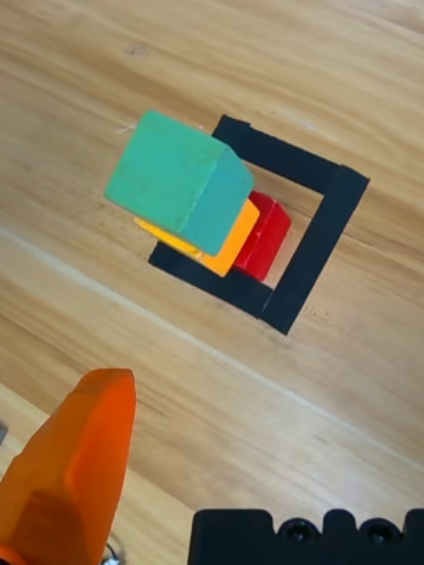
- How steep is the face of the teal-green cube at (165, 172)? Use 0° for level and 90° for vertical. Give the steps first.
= Normal (right, down, forward): x=-0.34, y=-0.18, z=-0.92
Up: x=-0.34, y=-0.18, z=-0.92
Result: 0°
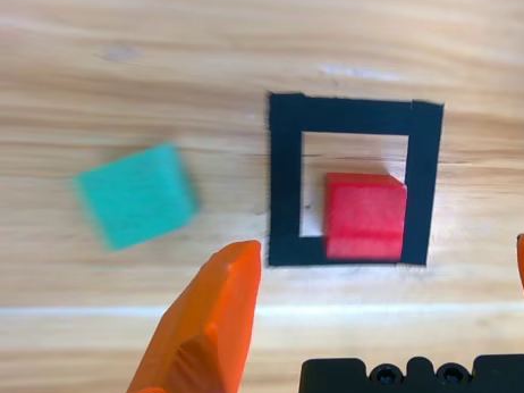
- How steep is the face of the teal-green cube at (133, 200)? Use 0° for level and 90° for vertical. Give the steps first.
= Normal (right, down, forward): x=-0.06, y=0.19, z=-0.98
Up: x=-0.06, y=0.20, z=-0.98
Result: 0°
